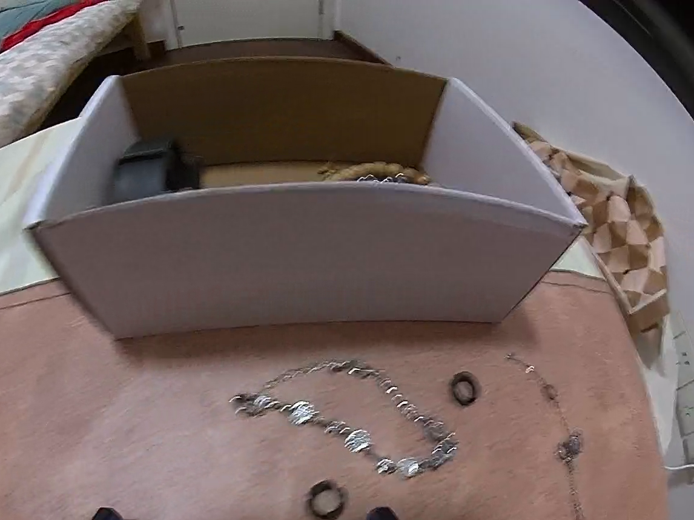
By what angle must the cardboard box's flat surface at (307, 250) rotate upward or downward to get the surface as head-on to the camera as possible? turn it upward by 49 degrees
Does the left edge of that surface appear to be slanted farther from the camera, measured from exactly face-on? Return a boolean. false
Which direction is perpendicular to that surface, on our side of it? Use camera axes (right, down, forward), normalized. [0.19, 0.76, -0.62]
